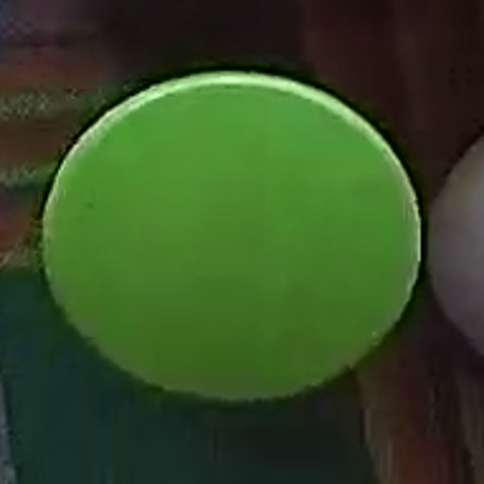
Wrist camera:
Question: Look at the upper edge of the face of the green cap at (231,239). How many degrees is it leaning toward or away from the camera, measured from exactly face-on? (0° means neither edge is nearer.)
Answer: 2° toward.

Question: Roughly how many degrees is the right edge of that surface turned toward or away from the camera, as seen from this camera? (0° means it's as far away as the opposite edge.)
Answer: 5° away.

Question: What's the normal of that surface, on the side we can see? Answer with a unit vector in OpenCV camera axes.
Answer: [0.08, 0.04, -1.00]

